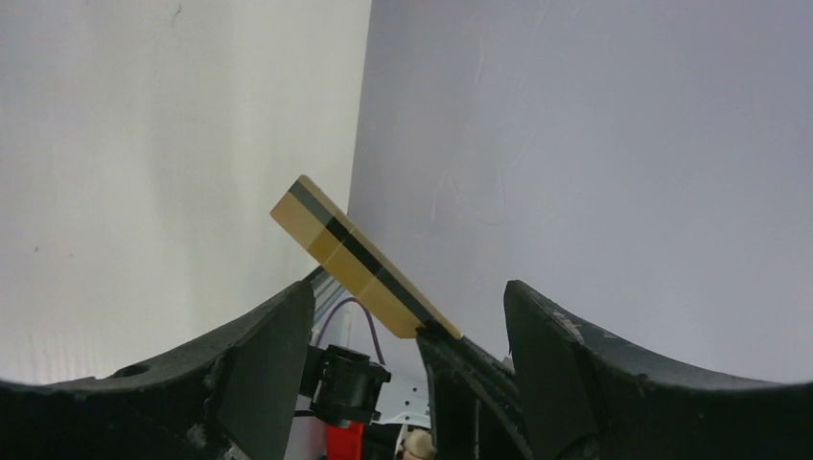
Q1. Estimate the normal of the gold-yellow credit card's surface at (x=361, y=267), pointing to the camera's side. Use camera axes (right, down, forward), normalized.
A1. [-0.17, 0.48, -0.86]

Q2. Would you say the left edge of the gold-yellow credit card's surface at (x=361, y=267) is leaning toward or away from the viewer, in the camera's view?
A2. Away.

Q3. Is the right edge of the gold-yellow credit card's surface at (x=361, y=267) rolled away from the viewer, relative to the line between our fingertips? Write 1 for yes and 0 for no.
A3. 0

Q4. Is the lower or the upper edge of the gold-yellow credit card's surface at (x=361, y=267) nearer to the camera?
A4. Upper.

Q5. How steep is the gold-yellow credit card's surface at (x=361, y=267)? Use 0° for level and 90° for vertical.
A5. 84 deg.

